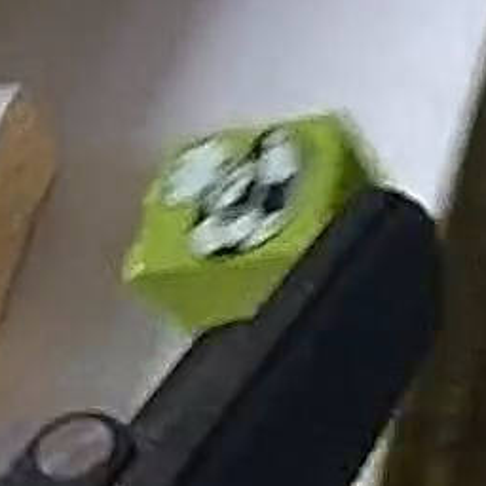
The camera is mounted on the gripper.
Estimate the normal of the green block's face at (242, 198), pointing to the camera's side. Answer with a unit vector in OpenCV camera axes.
x=-0.48, y=-0.60, z=-0.63
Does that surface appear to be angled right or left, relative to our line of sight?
Left
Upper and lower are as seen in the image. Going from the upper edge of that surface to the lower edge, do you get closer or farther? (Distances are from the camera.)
Closer
